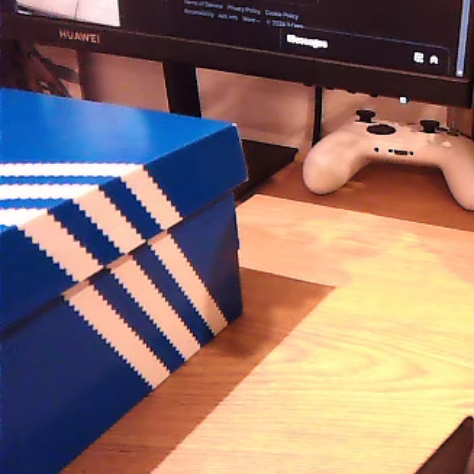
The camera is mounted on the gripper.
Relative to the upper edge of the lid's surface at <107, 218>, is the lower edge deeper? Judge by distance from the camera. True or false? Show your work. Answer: Normal (right, down, forward): (0.84, 0.13, -0.53)
Result: true
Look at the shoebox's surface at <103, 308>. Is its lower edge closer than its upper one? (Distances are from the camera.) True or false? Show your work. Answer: Normal (right, down, forward): (0.84, 0.24, -0.48)
Result: false
